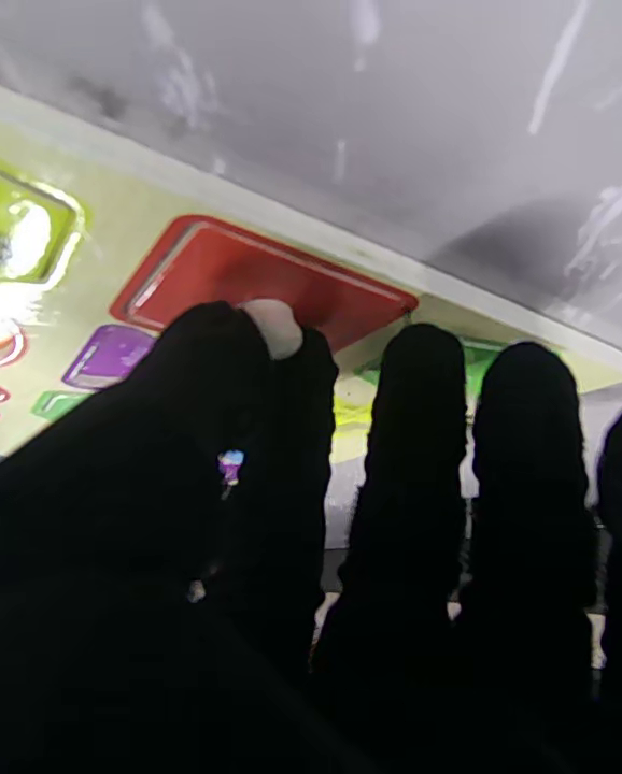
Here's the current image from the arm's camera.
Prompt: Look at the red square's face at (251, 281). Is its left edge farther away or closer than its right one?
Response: farther away

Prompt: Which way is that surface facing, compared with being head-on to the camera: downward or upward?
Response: downward

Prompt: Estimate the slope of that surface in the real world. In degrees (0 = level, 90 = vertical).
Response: 3°

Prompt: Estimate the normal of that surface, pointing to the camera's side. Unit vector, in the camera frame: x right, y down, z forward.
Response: x=-0.07, y=0.92, z=-0.37

